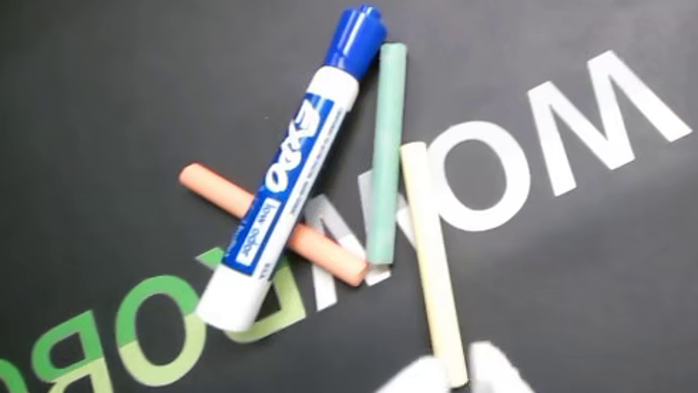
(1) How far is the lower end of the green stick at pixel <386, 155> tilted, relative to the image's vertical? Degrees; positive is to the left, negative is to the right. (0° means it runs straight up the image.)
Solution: 4
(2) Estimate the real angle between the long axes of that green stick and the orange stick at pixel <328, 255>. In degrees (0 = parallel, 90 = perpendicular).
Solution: 63°
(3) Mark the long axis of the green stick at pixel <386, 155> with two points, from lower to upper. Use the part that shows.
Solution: <378, 271> and <394, 42>
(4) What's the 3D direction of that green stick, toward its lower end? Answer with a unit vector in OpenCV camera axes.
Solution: (-0.07, 1.00, -0.02)
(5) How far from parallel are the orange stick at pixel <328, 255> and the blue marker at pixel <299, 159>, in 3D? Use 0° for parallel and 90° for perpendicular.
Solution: 81°
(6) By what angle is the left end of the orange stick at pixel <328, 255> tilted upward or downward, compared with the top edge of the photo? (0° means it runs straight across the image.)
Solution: Upward by 32°
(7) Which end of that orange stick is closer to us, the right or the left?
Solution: The right end
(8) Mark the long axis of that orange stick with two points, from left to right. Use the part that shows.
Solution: <290, 231> and <365, 278>
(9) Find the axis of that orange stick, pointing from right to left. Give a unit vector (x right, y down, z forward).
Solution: (-0.82, -0.50, 0.27)
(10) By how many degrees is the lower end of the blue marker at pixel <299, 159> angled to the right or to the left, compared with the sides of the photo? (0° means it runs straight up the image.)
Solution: To the left by 26°
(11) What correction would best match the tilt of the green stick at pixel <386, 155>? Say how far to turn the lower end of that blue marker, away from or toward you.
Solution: Turn it toward me by 1°
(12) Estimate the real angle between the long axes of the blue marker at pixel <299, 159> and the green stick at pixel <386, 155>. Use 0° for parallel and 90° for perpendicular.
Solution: 19°
